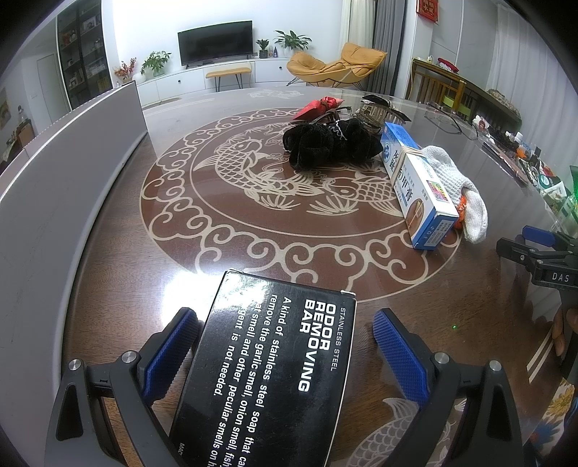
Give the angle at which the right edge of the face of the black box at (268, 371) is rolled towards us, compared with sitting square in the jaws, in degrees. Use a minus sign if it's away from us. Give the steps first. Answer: Normal (right, down, forward): [0.06, -0.67, -0.74]
Line between the fingertips: [1.00, 0.01, 0.04]
Result: -1
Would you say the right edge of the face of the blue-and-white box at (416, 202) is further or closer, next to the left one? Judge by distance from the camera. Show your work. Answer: Normal (right, down, forward): [-1.00, -0.08, 0.03]
Result: Closer.
